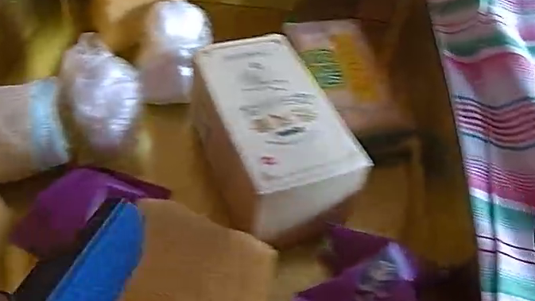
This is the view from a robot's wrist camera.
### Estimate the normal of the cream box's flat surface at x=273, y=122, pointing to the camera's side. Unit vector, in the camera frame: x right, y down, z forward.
(0.07, -0.65, -0.76)

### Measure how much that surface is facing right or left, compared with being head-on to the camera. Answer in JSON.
{"direction": "right", "degrees": 7}

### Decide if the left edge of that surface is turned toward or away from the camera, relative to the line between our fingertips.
toward

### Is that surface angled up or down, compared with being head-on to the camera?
up

